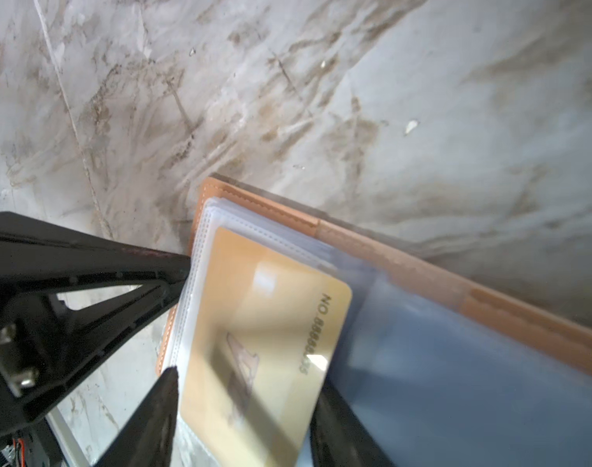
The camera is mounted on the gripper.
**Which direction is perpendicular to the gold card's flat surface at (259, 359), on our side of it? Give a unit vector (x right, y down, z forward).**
(-0.40, 0.01, -0.92)

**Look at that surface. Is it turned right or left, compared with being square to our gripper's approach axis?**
left

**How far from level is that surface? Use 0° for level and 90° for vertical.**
2°

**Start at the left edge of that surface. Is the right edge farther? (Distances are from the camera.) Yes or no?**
no

